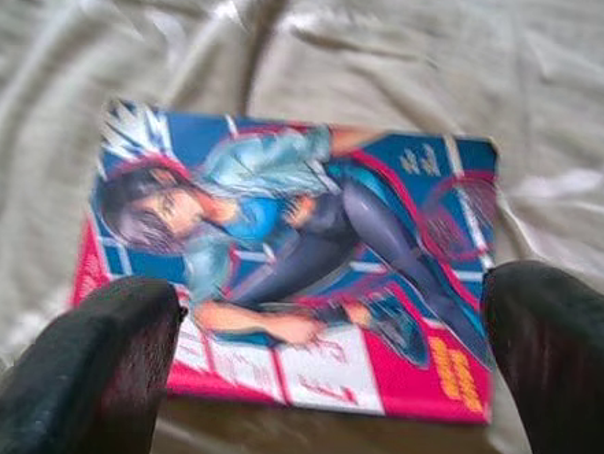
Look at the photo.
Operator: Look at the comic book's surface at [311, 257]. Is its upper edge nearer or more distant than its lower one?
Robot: More distant
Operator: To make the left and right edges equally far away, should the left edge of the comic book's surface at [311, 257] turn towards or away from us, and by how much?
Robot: Turn it towards us by 3 degrees
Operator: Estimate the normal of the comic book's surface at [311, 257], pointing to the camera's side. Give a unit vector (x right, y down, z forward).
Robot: (-0.07, -0.29, -0.95)
